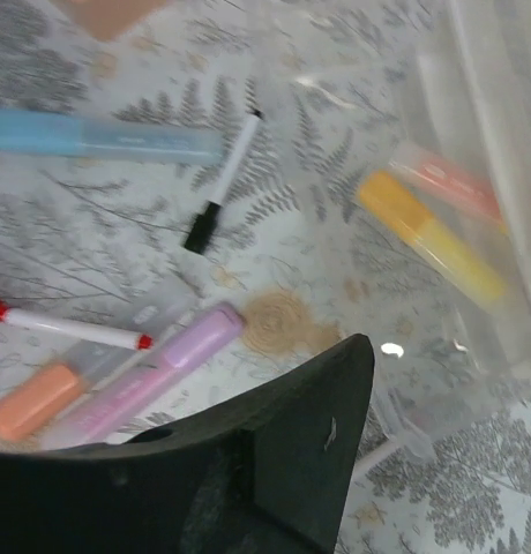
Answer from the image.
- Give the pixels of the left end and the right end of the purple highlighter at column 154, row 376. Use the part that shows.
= column 50, row 454 and column 237, row 312
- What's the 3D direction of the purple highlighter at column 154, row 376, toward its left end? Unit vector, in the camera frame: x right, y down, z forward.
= [-0.77, 0.63, 0.06]
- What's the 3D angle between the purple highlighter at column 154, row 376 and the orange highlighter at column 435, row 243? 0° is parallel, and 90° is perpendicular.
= 81 degrees
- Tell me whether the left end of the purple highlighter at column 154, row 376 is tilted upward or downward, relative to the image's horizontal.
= downward
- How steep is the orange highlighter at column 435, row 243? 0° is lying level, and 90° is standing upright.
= 3 degrees
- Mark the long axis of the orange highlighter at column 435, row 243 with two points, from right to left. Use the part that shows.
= column 501, row 305 and column 366, row 179
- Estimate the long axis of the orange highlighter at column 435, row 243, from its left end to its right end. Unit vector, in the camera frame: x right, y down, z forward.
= [0.74, 0.66, -0.06]
